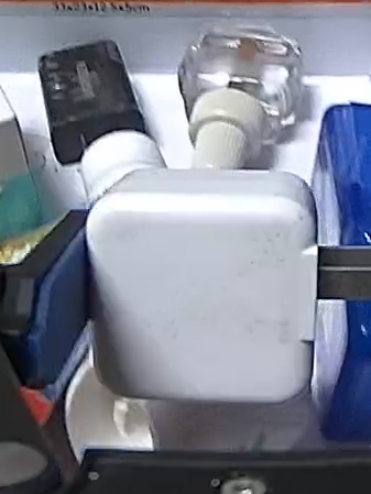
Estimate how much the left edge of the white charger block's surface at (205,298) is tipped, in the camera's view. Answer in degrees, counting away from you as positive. 5
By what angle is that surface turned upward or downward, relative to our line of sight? 20° down
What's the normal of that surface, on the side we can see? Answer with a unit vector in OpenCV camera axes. x=-0.10, y=0.28, z=-0.95
